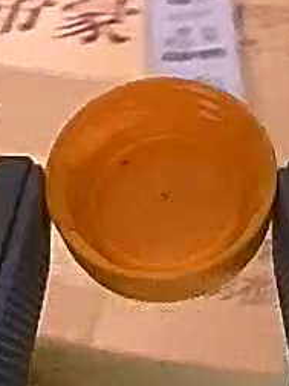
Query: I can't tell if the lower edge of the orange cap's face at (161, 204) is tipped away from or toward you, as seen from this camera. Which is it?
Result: toward
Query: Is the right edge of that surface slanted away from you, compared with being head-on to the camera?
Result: no
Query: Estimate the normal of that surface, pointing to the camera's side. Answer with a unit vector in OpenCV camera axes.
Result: [-0.18, -0.25, -0.95]
